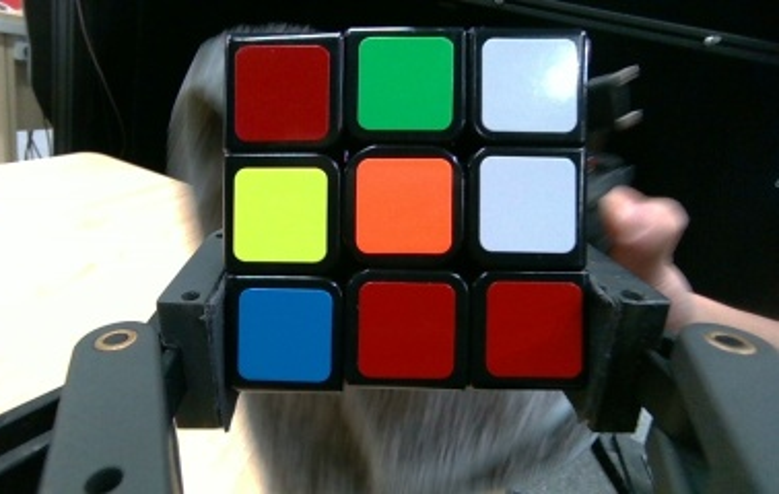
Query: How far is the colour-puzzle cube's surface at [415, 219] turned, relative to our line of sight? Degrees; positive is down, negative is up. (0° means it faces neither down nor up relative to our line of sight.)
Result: 0
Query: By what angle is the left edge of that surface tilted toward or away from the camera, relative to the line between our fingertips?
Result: away by 3°
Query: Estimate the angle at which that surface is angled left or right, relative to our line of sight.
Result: right by 7°
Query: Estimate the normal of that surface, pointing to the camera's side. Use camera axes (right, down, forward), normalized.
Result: x=0.06, y=0.07, z=-1.00
